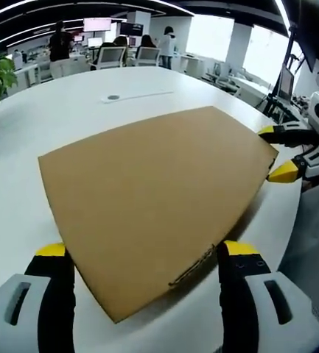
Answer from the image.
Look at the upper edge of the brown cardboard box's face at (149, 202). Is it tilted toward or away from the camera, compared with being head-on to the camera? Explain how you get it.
Normal (right, down, forward): [0.17, -0.64, -0.75]
Result: away from the camera
